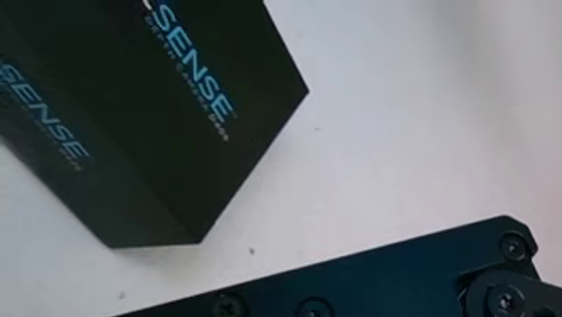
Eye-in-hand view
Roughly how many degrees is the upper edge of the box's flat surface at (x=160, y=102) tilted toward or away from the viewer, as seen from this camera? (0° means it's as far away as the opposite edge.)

4 deg away from the viewer.

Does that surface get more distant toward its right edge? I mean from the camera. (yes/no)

Yes.

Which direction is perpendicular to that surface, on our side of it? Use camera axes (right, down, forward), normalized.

(0.77, 0.00, -0.64)

